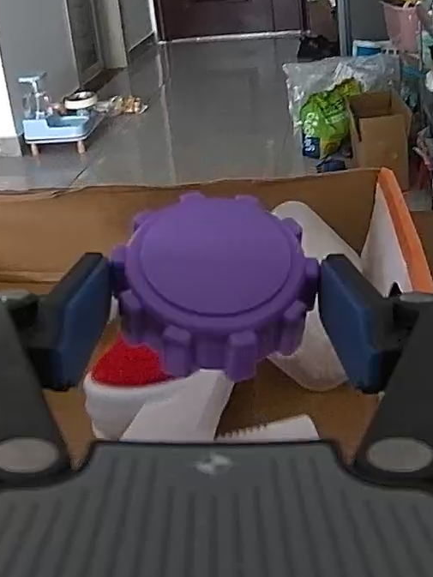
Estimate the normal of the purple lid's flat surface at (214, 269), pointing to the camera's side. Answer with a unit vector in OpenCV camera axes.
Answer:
x=0.03, y=-0.65, z=-0.76
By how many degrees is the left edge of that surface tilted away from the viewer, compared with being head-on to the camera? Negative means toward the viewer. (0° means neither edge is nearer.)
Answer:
-2
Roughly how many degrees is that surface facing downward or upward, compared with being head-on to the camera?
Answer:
Up by 42°.
